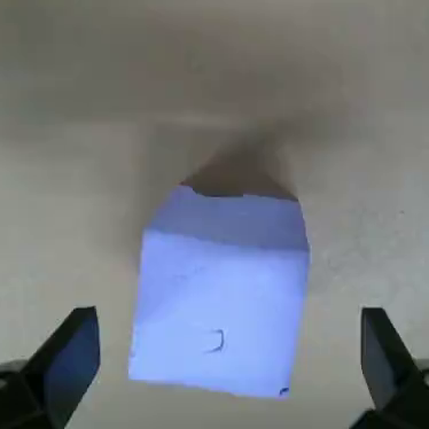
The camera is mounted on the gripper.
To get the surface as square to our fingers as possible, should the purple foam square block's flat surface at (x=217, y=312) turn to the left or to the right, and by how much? Turn it 1° to the right
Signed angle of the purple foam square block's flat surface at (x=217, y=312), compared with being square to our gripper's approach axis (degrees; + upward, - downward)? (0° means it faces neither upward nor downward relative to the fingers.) -2
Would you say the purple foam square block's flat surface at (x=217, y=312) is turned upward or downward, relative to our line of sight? Downward
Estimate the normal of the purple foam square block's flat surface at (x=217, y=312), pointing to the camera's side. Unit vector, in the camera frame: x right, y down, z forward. (-0.11, 0.28, -0.95)
